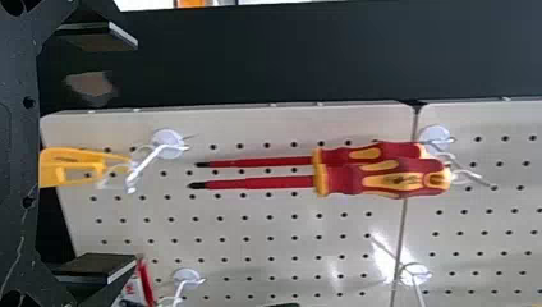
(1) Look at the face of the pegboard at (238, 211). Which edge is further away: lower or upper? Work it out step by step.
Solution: Normal (right, down, forward): x=0.00, y=0.29, z=-0.96
Result: Lower.
